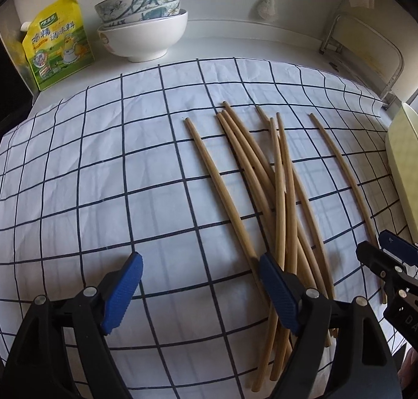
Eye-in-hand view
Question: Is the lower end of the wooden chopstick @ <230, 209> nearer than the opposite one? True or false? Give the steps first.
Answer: Ends: lower <268, 303>; upper <187, 118>
Axis, upper to lower (right, down, forward): (0.36, 0.88, -0.31)
Result: true

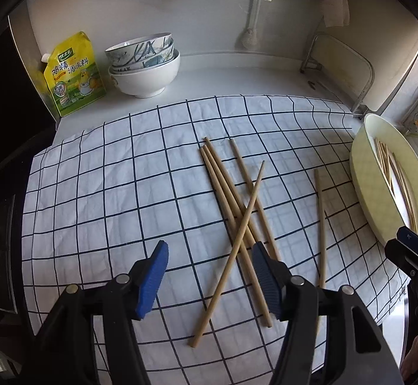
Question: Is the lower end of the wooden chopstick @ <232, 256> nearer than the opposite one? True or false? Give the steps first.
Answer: Ends: lower <192, 347>; upper <264, 161>
Axis, upper to lower (right, down, forward): (-0.38, 0.84, -0.38)
Result: true

